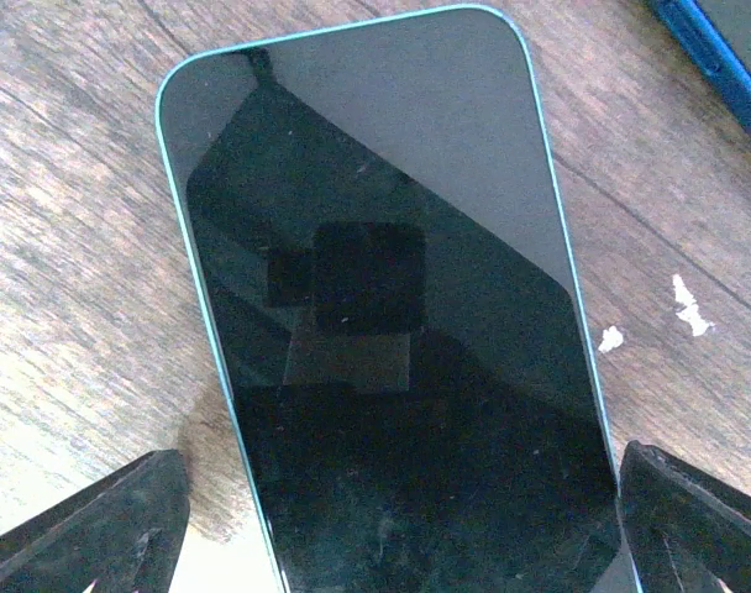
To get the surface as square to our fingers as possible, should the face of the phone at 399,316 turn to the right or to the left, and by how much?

turn it left by 7°

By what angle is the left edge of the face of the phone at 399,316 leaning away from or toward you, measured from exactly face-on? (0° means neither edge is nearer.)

toward by 6°

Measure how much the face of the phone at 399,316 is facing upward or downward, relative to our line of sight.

down by 4°

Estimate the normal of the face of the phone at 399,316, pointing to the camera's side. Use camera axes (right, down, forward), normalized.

x=0.05, y=0.03, z=-1.00

